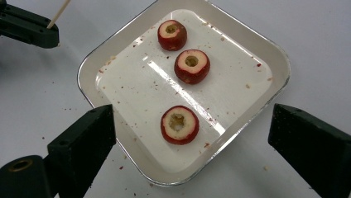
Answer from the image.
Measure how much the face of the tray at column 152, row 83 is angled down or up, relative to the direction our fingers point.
Up by 39 deg
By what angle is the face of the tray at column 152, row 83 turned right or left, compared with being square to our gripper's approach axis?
Left by 12 deg
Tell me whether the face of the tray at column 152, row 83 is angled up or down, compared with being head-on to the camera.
Up
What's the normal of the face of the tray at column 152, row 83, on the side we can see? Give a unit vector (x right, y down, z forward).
x=-0.16, y=-0.35, z=-0.92
